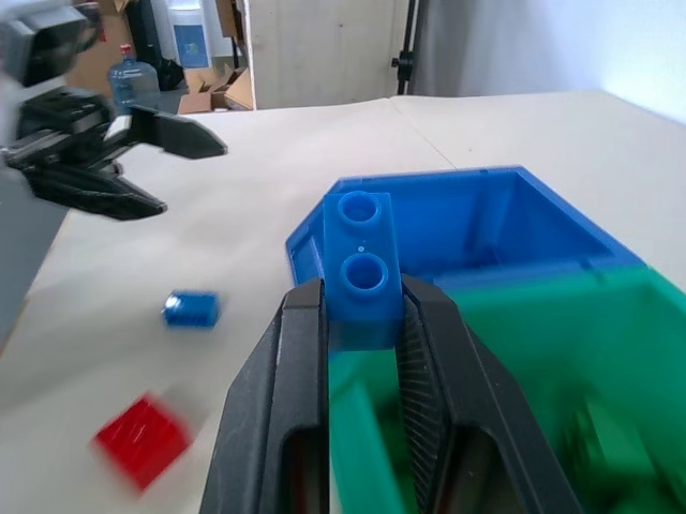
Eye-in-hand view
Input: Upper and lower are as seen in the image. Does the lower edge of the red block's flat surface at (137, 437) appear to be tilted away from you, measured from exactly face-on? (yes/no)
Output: No
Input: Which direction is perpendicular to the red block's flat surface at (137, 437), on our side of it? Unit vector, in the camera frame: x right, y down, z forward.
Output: [0.08, -0.68, -0.73]
